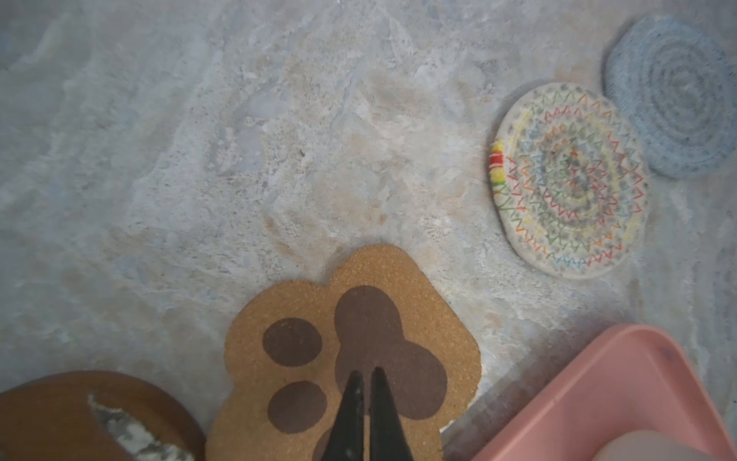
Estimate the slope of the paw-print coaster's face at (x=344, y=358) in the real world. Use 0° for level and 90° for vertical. 2 degrees.
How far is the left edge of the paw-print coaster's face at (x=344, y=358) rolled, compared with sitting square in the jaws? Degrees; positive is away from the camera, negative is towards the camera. -9
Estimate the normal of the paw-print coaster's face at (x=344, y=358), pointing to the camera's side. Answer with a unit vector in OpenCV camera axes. [0.17, -0.12, -0.98]
